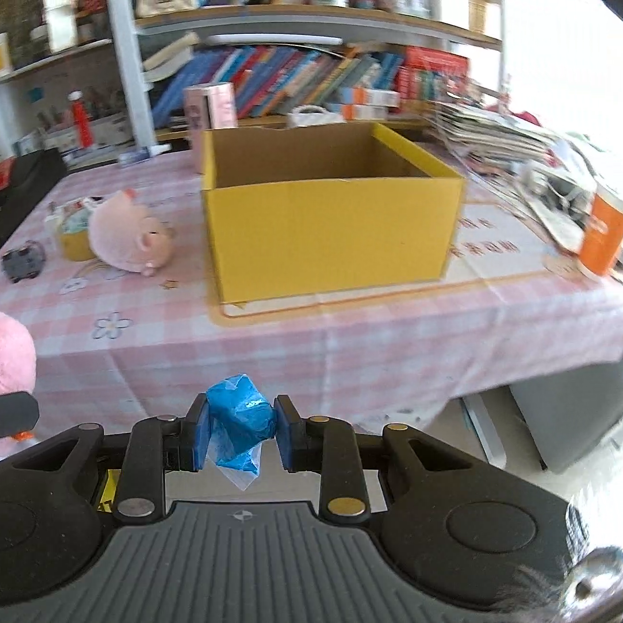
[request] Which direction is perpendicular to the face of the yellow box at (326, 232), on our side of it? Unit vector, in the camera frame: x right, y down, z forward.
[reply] [0.22, 0.68, -0.70]
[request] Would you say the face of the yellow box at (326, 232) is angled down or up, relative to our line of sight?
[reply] down
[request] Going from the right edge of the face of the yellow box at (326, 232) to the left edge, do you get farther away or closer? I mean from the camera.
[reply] closer
